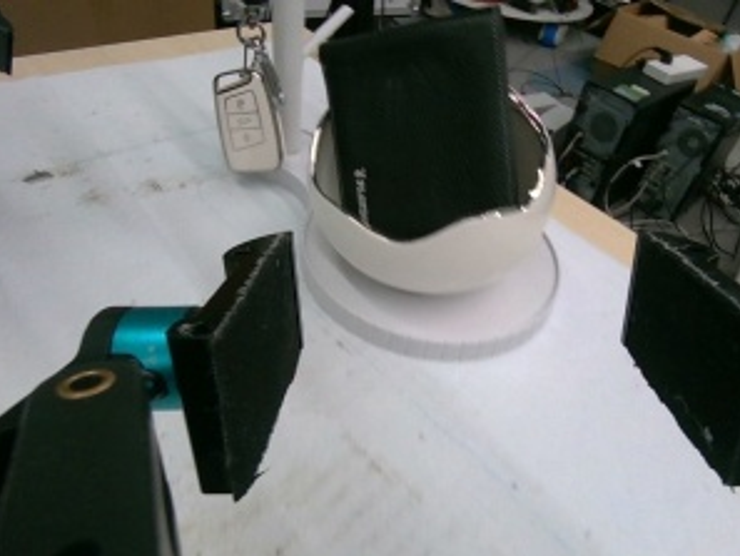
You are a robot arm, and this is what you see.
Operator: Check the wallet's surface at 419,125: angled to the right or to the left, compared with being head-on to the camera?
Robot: to the left
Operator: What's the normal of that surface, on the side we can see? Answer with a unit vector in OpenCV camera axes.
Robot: x=-0.41, y=0.13, z=-0.90
